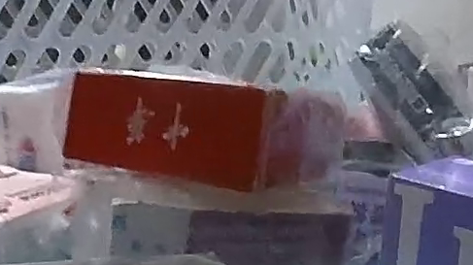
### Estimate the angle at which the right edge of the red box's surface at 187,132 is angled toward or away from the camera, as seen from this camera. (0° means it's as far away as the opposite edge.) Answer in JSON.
{"direction": "toward", "degrees": 5}

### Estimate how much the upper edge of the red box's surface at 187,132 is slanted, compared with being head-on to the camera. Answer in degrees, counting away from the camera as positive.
-6

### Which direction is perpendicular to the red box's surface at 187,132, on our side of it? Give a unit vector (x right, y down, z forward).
(-0.02, 0.10, -0.99)

